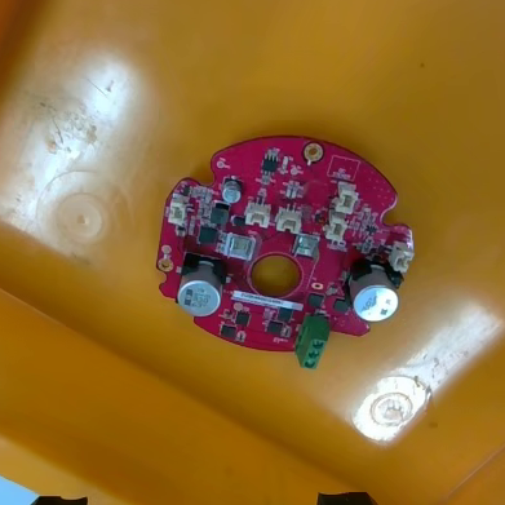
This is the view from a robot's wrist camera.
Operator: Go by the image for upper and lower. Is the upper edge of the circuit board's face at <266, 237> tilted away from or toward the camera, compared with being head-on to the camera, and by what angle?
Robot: toward by 27°
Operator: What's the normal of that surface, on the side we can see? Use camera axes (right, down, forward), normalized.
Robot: [-0.01, 0.48, -0.88]
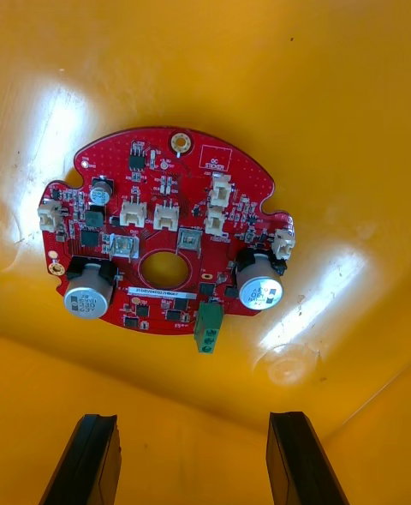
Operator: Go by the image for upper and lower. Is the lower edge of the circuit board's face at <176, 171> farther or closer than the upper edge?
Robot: farther
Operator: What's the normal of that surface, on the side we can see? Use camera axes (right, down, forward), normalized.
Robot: [0.04, 0.56, -0.83]
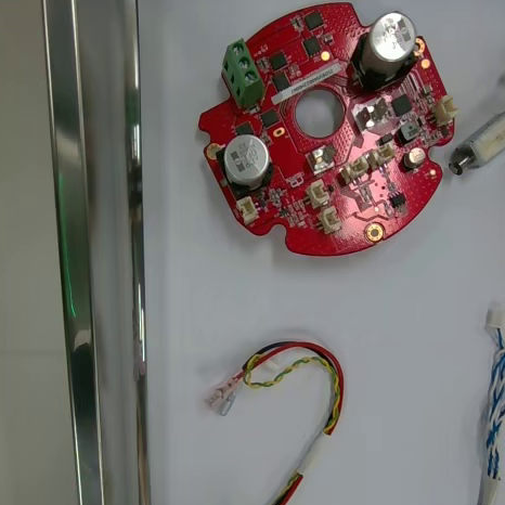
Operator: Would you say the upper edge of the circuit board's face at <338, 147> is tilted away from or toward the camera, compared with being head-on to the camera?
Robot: away
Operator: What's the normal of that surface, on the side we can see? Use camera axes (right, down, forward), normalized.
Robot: [0.01, -0.10, -0.99]
